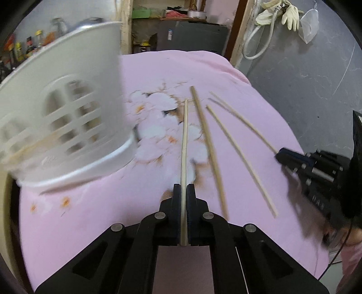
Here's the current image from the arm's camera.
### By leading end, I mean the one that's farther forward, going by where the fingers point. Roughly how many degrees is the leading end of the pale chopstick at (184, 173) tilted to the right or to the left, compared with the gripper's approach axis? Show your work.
Ends: upper (185, 99); lower (182, 246)
Axis, lower to upper (right, down, forward): x=0.03, y=-0.72, z=0.69
Fingers: x=-0.01, y=-0.23, z=0.97
Result: 2° to the right

